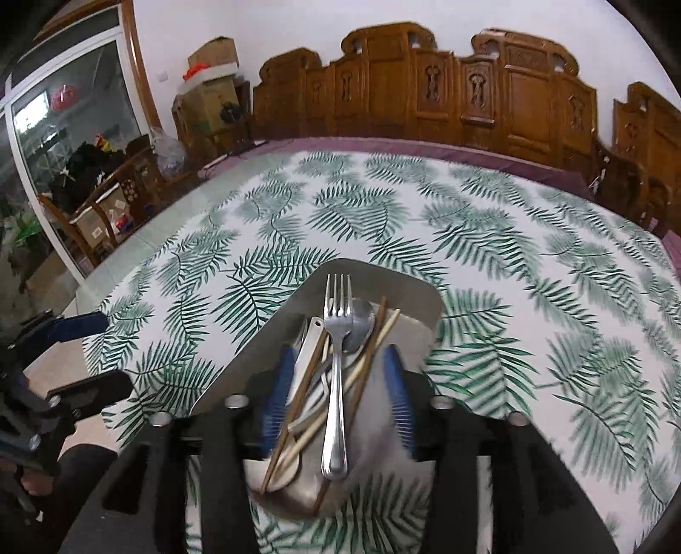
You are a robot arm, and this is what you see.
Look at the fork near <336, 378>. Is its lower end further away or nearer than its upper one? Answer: nearer
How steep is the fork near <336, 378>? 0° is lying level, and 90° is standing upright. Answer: 11 deg
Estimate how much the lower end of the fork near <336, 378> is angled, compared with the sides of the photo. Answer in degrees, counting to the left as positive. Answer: 2
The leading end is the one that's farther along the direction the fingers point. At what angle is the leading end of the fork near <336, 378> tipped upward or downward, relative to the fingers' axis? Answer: up by 41 deg
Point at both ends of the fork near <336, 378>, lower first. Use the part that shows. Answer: <333, 480> and <339, 274>
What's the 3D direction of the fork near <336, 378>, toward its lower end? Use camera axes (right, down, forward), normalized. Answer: [-0.02, 0.80, -0.59]
